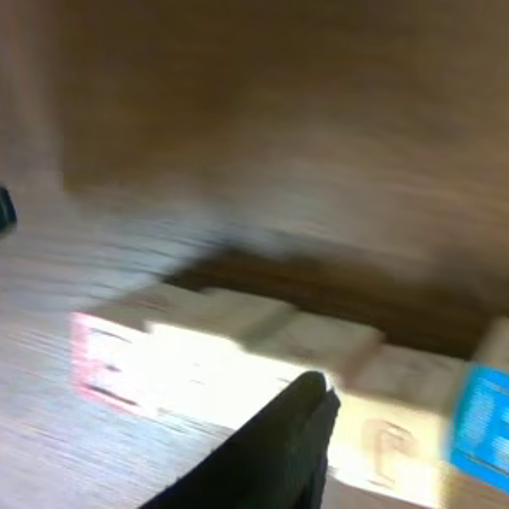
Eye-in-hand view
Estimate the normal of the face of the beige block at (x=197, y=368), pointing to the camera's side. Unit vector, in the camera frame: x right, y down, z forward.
(-0.58, 0.27, -0.77)
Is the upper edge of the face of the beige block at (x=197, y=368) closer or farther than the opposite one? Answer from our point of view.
closer
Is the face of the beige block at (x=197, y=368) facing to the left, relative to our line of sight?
yes
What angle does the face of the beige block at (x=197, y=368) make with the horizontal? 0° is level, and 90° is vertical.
0°
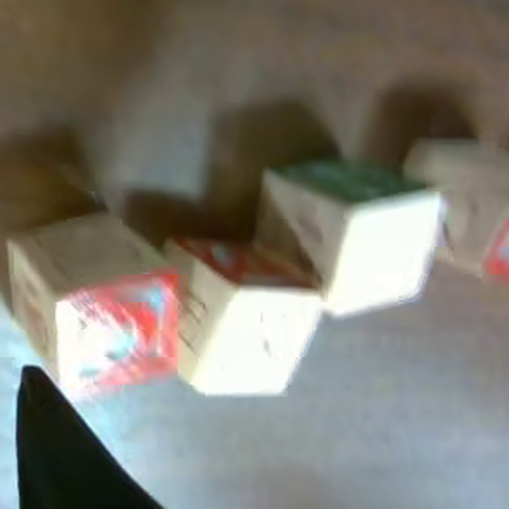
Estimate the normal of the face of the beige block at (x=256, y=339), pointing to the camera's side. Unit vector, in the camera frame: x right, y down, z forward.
(0.59, 0.45, -0.67)
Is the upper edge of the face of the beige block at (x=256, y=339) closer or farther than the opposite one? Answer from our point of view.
closer
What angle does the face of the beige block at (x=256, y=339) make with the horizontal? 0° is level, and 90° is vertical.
3°
